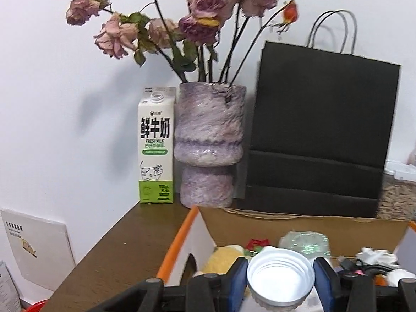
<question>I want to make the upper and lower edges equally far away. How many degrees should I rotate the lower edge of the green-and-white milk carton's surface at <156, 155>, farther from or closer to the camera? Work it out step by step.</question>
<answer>Normal (right, down, forward): x=0.04, y=0.21, z=-0.98
Result: Turn it closer to the camera by 12 degrees</answer>
